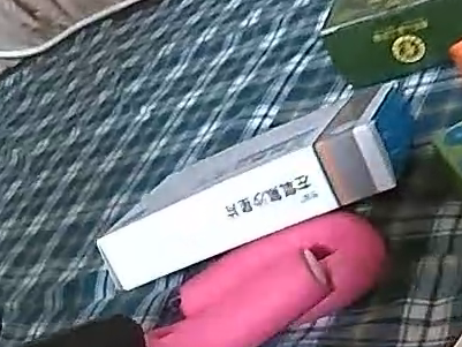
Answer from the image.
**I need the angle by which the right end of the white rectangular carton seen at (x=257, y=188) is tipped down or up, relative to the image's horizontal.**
24° up

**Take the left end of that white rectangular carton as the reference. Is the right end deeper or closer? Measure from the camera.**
closer

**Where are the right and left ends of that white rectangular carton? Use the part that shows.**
(x=416, y=122) and (x=103, y=260)

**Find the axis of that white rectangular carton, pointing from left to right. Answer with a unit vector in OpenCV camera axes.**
(0.85, -0.37, -0.39)

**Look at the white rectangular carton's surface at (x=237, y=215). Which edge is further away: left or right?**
left

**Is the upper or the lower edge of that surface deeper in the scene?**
lower

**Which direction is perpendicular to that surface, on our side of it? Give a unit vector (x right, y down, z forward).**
(-0.36, 0.29, -0.89)

